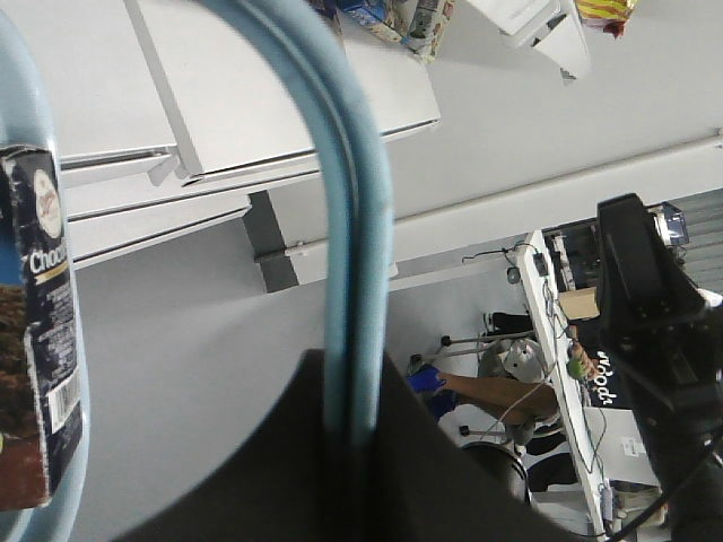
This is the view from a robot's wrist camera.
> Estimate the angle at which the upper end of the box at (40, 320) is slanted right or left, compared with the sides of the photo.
3° left
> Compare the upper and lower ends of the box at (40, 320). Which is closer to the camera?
The upper end
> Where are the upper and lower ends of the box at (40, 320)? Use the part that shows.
(33, 146) and (49, 503)
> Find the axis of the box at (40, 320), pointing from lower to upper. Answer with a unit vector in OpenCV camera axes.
[0.02, -0.99, -0.16]
